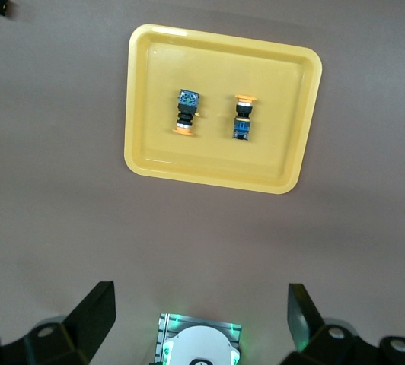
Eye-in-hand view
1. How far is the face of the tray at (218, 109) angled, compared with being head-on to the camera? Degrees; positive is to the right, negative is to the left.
-2
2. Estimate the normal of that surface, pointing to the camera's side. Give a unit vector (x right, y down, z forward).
(-0.08, 0.29, -0.95)
